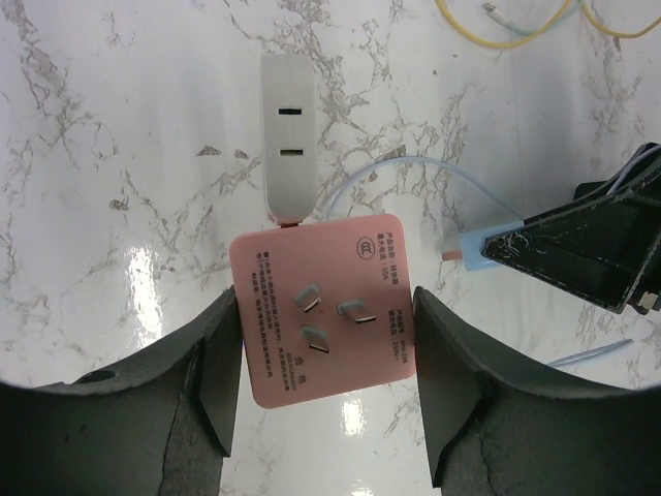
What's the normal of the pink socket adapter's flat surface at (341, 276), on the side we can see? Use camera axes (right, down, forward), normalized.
[0.17, 0.04, -0.98]
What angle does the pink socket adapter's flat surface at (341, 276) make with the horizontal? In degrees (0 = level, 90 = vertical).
6°
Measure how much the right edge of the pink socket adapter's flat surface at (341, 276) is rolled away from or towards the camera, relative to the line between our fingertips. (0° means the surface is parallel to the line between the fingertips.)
away by 11°
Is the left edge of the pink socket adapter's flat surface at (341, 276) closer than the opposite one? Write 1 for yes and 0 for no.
1
